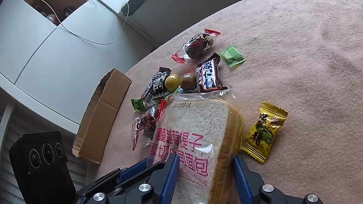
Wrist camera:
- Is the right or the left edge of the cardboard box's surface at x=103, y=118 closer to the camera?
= the left edge
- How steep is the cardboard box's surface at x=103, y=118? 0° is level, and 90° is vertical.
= 85°
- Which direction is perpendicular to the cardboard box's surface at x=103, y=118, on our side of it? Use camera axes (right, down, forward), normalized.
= x=0.76, y=-0.08, z=-0.64
